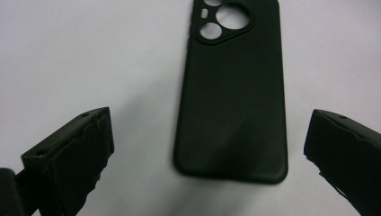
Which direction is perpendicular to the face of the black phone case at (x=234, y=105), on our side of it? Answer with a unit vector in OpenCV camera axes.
(0.00, -0.31, -0.95)
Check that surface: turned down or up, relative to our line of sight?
Up.
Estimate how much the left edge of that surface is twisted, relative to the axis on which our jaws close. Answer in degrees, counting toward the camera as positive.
0
